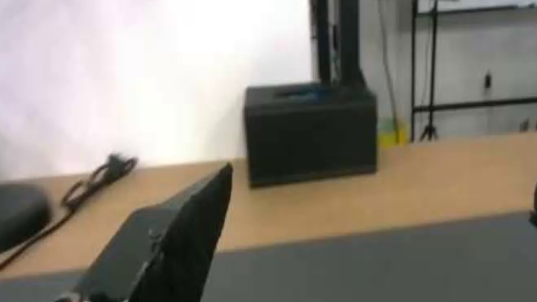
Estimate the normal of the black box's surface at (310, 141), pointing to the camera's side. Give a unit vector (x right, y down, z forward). (0.02, 0.31, -0.95)
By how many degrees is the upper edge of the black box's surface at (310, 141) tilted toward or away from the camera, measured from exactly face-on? toward by 17°
